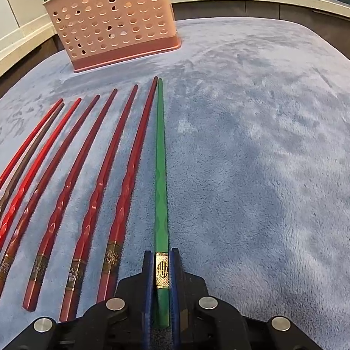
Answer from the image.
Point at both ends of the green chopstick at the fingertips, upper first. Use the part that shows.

(160, 78) and (162, 327)

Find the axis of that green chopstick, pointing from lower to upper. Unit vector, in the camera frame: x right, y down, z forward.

[-0.05, -0.73, 0.68]

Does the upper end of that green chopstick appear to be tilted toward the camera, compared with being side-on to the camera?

No.

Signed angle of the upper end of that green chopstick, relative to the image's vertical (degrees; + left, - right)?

1

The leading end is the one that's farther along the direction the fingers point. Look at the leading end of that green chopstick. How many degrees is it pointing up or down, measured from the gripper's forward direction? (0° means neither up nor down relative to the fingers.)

Up by 39 degrees.

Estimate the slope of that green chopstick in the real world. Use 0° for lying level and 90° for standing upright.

2 degrees.

